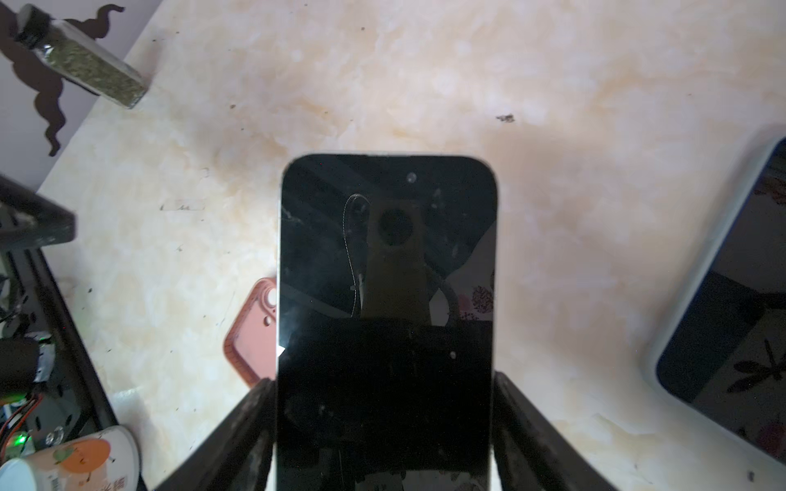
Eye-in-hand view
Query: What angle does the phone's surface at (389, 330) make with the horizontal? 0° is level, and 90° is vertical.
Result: 21°
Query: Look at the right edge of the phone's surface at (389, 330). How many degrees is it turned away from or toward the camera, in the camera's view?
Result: 1° away
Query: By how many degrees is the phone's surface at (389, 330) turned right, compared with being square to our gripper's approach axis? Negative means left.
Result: -2
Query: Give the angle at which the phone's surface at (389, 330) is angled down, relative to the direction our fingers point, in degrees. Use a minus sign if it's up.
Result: -28
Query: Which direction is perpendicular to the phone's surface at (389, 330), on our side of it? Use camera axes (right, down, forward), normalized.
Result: x=0.02, y=0.02, z=-1.00
